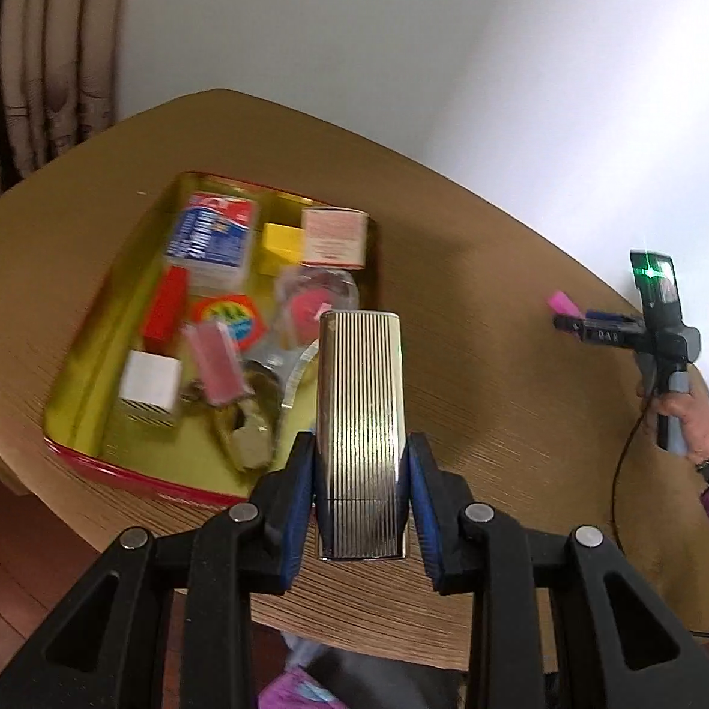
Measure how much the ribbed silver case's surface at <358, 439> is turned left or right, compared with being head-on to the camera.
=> 6° right
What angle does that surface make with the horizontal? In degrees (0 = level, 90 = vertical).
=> 17°
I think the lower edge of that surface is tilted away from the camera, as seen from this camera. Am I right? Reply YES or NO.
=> NO
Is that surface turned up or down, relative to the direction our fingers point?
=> up
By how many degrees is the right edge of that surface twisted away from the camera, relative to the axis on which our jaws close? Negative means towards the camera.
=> 5
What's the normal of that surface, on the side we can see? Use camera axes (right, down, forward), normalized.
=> x=0.09, y=-0.36, z=-0.93
